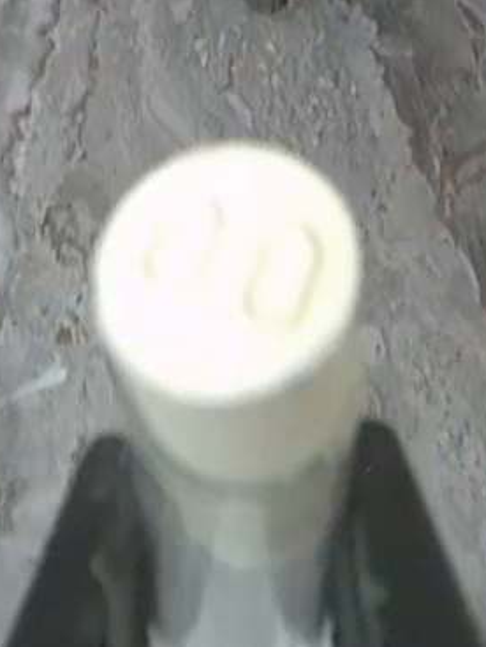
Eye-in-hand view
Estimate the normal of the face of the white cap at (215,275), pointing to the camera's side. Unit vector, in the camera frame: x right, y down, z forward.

[0.00, -0.36, -0.93]

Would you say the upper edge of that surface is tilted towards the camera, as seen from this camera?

No

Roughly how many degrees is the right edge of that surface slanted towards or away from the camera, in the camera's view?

1 degree towards the camera

